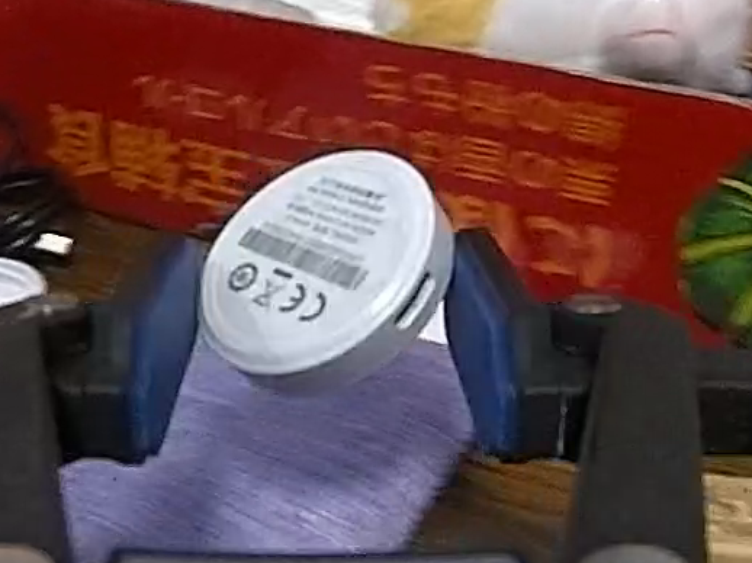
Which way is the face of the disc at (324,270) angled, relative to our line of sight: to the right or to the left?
Left
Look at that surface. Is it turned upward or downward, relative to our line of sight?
Up
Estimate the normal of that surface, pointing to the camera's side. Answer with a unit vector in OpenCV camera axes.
(-0.26, -0.60, -0.76)
